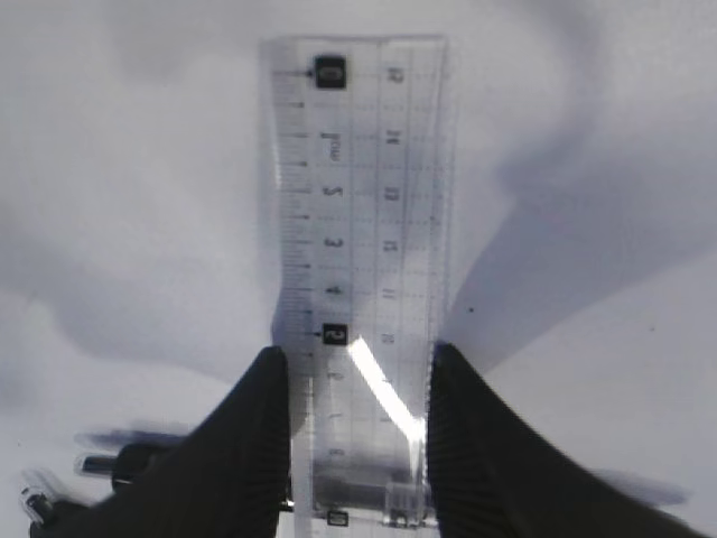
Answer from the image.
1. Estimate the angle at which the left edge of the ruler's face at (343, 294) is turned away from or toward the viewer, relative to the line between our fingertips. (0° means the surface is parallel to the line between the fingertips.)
Away by 7°.
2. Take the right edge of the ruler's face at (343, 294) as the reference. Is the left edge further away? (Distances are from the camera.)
Yes.
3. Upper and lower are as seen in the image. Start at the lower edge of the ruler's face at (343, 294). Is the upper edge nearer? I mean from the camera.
Yes.
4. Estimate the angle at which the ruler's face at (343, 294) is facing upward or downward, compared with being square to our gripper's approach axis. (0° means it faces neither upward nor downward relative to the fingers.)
Down by 2°.
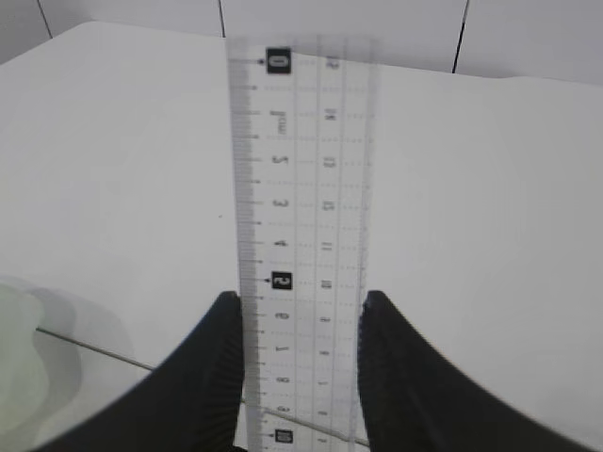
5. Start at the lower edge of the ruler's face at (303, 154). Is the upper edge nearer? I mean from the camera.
Yes.
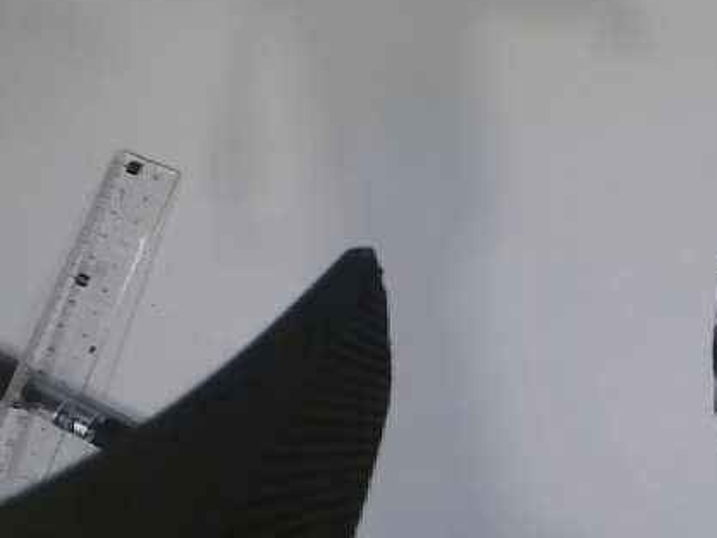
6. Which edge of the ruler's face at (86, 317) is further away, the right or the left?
Left.
